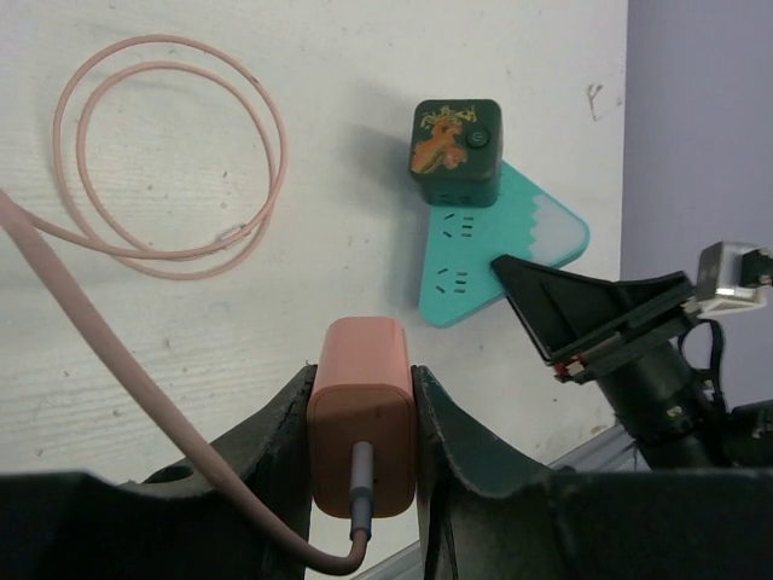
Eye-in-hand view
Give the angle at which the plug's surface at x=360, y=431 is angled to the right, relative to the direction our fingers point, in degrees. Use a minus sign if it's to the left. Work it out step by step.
Normal (right, down, forward): x=0.05, y=0.14, z=-0.99
Fingers: x=0.00, y=-0.74, z=0.67
Result: 4

